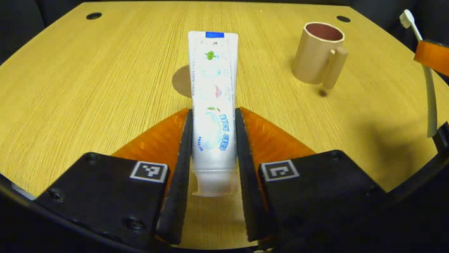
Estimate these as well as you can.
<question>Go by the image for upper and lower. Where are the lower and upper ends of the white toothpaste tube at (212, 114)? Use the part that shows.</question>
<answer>(213, 196) and (212, 31)</answer>
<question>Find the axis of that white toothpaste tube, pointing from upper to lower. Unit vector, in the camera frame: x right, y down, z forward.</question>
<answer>[0.01, 0.99, 0.17]</answer>
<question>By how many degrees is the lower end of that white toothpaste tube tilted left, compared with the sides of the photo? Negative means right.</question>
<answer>-1</answer>
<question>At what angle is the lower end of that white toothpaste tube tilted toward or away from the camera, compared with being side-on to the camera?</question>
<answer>away from the camera by 8 degrees</answer>
